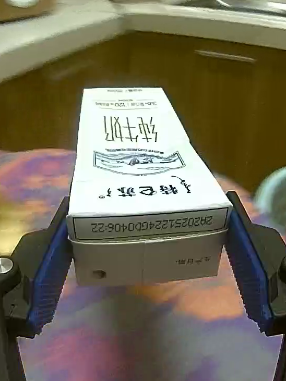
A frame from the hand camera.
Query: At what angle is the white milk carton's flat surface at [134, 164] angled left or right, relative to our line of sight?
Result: right by 2 degrees
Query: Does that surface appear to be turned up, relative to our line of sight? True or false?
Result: true
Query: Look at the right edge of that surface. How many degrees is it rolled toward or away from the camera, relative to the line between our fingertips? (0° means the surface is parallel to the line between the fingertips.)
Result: away by 2 degrees
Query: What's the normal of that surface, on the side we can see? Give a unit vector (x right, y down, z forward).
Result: x=0.03, y=-0.78, z=-0.63
